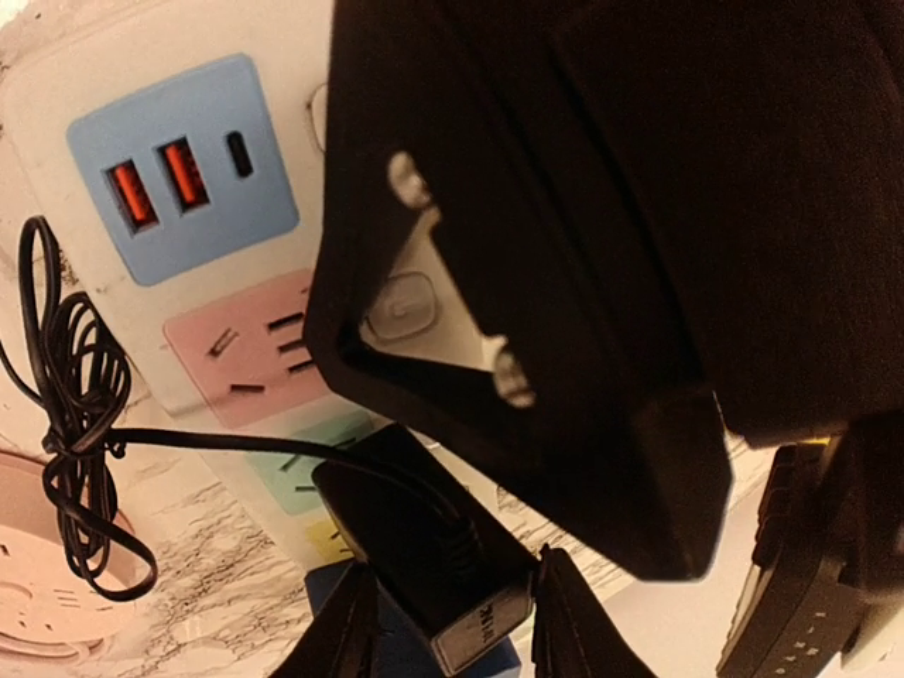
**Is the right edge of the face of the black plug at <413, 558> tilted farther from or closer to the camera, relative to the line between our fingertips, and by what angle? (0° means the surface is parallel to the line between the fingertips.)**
Closer to the camera by 6°

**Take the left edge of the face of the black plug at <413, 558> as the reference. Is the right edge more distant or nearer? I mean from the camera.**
Nearer

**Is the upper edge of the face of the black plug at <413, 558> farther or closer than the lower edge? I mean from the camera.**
Farther

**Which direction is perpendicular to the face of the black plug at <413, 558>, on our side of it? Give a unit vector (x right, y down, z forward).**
[-0.10, -0.74, -0.66]

